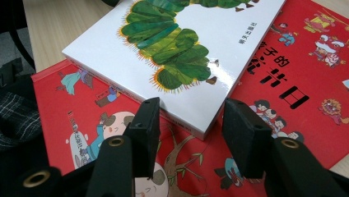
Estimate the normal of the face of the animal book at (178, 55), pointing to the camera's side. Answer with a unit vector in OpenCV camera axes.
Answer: (-0.10, -0.49, -0.86)
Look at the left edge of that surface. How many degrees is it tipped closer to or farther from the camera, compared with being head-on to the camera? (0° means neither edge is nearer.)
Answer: 6° farther from the camera
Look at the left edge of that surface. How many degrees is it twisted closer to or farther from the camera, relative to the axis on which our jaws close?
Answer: 6° farther from the camera
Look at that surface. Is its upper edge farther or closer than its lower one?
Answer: farther
